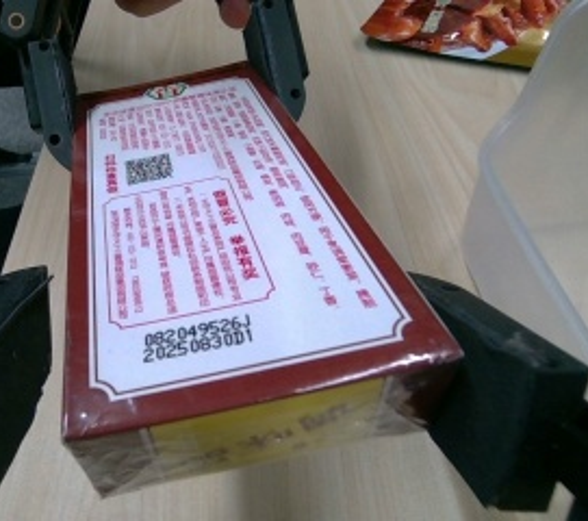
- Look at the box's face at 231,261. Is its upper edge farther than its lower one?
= Yes.
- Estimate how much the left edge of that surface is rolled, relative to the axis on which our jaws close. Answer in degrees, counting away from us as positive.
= 9
